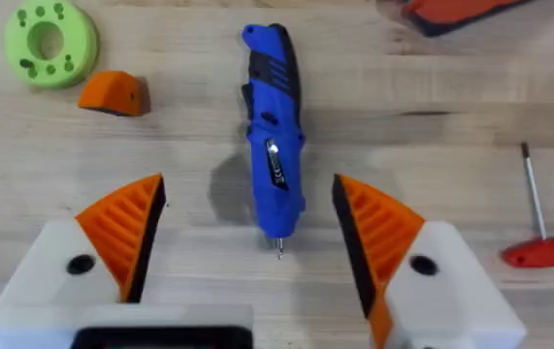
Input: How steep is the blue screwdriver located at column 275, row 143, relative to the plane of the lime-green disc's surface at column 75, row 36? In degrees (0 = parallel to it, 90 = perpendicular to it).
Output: 2°.
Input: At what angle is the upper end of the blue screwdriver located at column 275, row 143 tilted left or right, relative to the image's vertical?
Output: Left by 2°.
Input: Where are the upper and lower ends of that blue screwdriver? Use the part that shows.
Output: column 271, row 23 and column 278, row 258
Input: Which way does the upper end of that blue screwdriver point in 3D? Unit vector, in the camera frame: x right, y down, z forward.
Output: (-0.03, -1.00, -0.05)
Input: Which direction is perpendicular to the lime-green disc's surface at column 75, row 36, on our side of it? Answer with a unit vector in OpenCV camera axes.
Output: (0.02, 0.09, -1.00)
